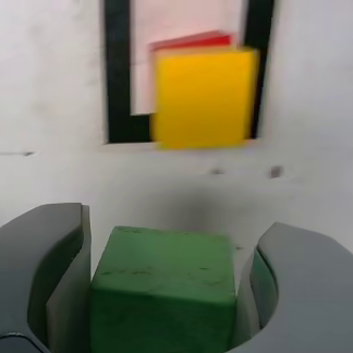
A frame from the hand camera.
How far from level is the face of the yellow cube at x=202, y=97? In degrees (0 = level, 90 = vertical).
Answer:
7°
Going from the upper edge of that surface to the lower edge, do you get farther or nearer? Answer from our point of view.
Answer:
farther
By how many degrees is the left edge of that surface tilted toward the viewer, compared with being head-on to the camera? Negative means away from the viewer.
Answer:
3
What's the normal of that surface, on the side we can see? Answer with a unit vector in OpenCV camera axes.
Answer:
[0.01, 0.36, -0.93]
